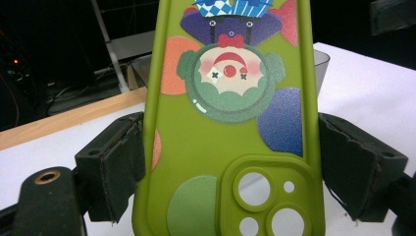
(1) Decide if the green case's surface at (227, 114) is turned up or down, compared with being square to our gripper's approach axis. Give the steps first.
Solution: Normal (right, down, forward): (-0.04, -0.21, -0.98)
Fingers: (0.00, -0.30, 0.95)
Result: up
